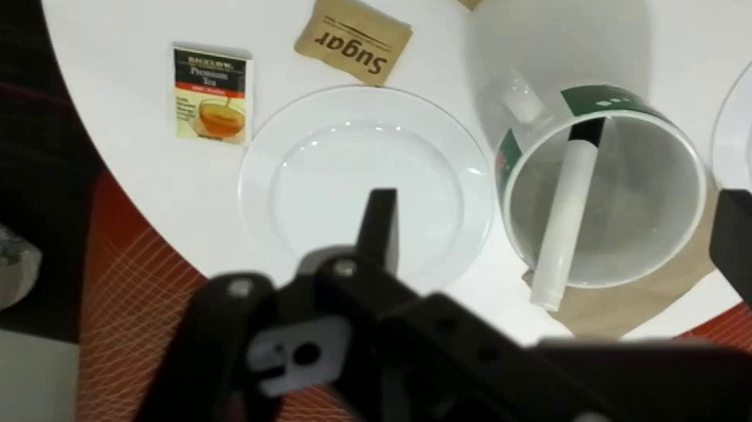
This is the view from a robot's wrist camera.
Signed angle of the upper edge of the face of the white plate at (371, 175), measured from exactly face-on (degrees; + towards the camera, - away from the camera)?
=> 28
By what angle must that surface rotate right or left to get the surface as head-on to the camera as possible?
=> Turn it 4 degrees right.
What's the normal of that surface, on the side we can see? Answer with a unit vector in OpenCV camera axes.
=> (-0.05, 0.52, -0.85)
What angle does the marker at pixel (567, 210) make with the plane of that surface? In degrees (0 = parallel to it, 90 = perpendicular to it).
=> 40 degrees.
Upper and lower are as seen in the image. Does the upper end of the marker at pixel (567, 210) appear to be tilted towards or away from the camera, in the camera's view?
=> Away.
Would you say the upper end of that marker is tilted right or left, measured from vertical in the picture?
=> Right.
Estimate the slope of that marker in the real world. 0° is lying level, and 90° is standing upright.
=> 40 degrees.
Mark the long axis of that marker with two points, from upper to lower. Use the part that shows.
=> (591, 113) and (542, 309)
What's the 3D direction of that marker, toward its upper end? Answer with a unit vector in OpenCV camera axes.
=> (0.33, -0.93, 0.17)
